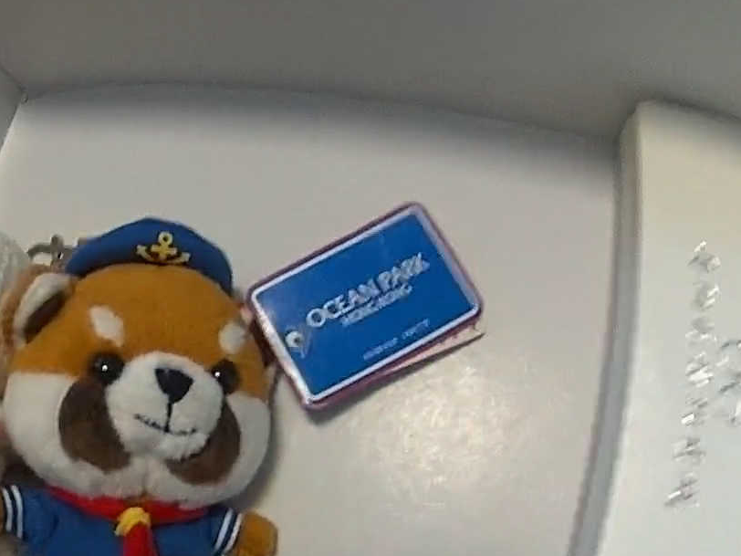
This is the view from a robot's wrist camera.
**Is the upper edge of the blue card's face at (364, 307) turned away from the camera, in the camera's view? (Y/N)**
Y

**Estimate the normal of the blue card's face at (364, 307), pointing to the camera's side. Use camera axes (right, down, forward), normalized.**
(0.00, -0.35, -0.94)

